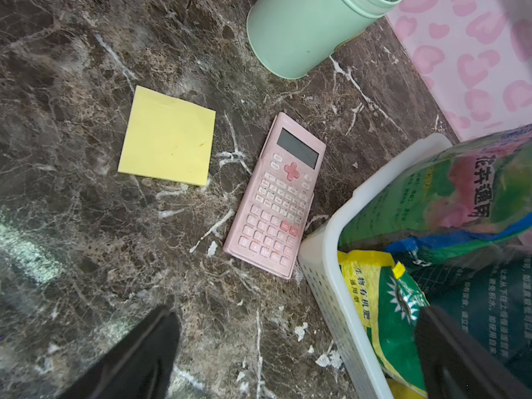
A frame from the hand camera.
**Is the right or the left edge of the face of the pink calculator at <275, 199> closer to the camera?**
Left.

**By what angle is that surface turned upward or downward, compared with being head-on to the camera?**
Up by 7°.

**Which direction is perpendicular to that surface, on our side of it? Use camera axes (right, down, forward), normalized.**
(0.48, -0.10, -0.87)

